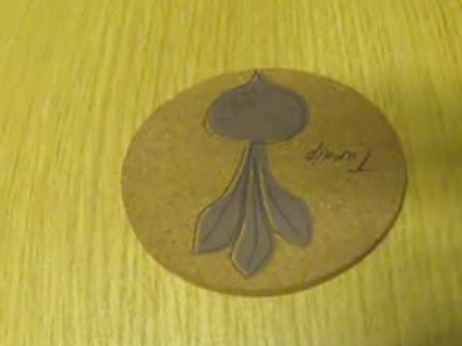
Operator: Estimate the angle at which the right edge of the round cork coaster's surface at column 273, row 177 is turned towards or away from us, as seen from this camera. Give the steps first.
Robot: Normal (right, down, forward): [-0.08, -0.54, -0.84]
Result: 1° towards
